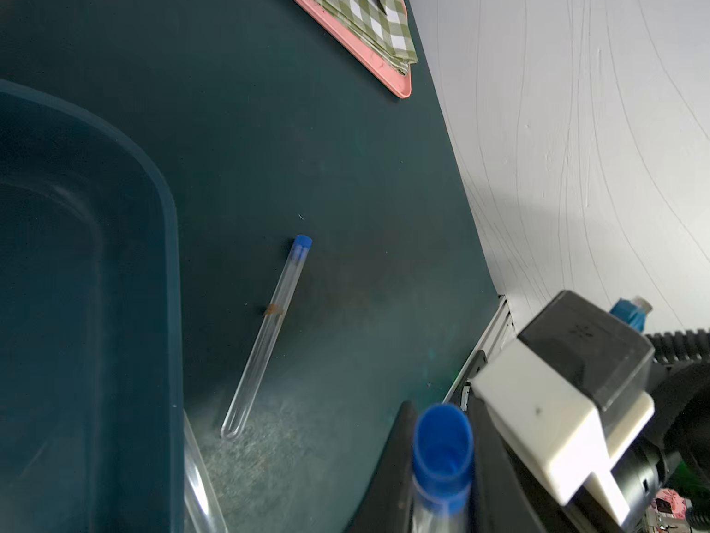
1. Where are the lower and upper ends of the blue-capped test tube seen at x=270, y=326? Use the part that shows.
x=229, y=438 and x=304, y=235
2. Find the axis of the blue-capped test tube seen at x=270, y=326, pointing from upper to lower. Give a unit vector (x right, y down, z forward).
x=-0.24, y=0.89, z=-0.38
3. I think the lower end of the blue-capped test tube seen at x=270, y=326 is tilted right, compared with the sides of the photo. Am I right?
Nope
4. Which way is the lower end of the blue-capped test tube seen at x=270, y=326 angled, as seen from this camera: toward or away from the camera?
Toward the camera
